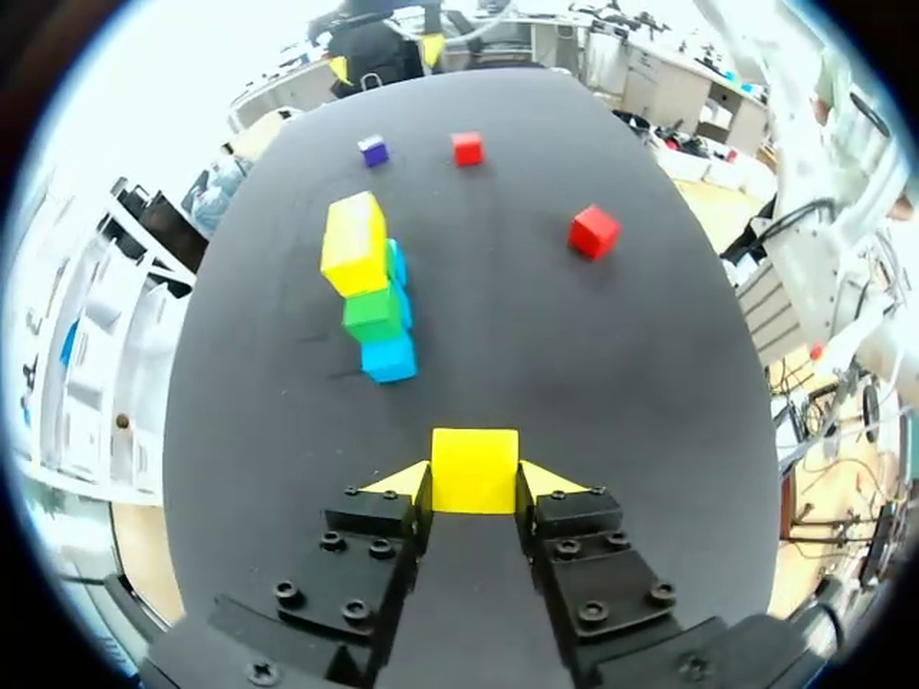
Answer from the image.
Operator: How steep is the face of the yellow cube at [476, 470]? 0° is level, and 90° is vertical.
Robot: 7°
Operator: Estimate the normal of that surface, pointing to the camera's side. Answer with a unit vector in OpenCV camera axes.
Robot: [-0.02, -0.43, -0.90]
